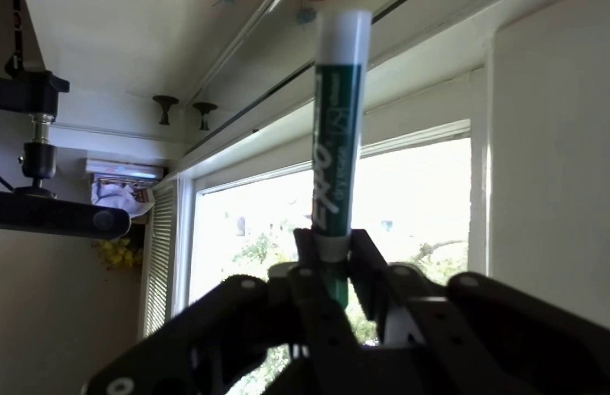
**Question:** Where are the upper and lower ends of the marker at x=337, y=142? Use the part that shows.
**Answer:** x=347, y=9 and x=327, y=263

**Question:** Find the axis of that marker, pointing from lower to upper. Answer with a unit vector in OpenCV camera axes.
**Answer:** x=0.04, y=-0.91, z=-0.42

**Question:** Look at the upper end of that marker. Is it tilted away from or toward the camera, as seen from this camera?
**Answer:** Toward.

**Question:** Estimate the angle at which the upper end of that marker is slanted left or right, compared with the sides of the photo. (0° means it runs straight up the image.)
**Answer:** 5° right.

